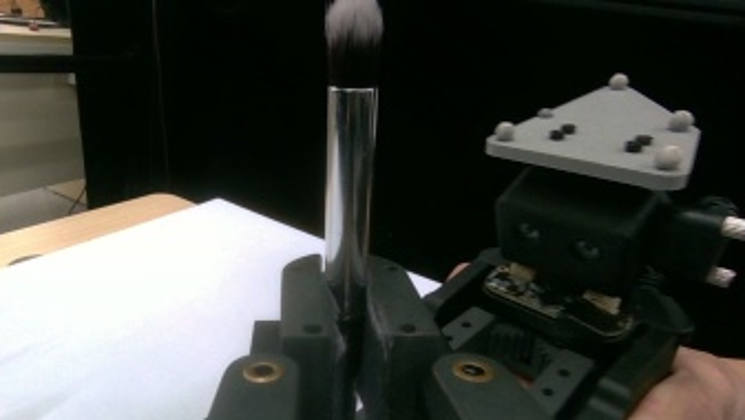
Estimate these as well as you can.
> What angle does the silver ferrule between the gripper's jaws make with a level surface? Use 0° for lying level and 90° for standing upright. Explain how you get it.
Ends: upper 355,87; lower 343,319
Axis, lower to upper (right, down, forward): [0.06, -0.98, -0.20]
Up: [0.26, -0.90, -0.34]
Result: 76 degrees
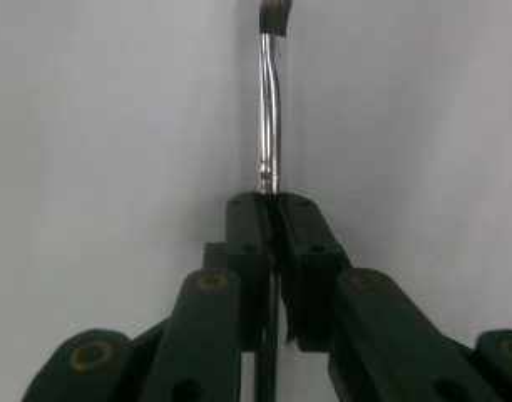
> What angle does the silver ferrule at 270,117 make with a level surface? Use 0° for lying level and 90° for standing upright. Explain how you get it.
Ends: lower 268,193; upper 273,34
Axis, upper to lower (right, down, forward): [-0.02, 0.98, 0.21]
Up: [0.12, 0.22, -0.97]
Result: 0 degrees
